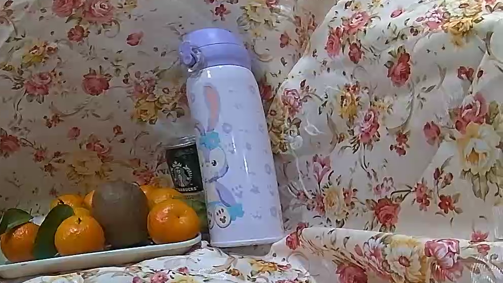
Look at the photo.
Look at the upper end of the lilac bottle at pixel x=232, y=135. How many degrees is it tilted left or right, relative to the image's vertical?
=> Left by 8°
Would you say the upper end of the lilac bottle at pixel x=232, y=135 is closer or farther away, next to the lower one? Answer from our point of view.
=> Farther away
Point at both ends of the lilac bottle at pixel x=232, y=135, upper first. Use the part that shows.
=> x=211, y=27 and x=243, y=245
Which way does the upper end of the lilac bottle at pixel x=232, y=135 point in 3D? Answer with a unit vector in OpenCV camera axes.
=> (-0.10, -0.97, 0.21)
